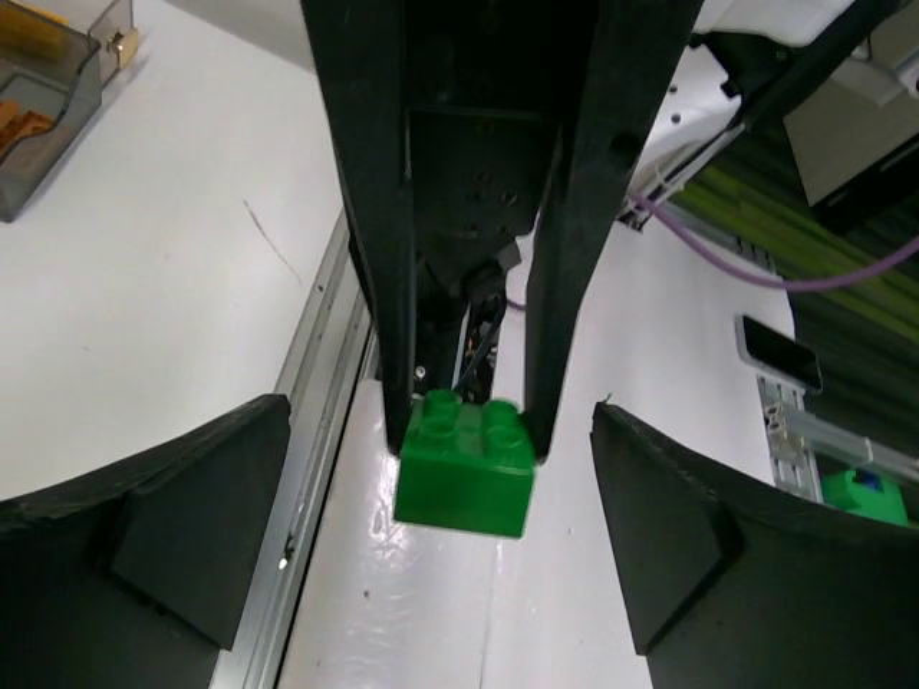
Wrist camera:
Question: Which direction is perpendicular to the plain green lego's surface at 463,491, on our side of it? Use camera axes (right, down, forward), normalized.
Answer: x=-0.02, y=0.31, z=-0.95

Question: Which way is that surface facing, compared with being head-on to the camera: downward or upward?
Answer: Downward

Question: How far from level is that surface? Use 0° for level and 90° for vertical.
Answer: 52°

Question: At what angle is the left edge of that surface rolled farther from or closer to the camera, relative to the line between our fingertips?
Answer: Farther from the camera by 1°

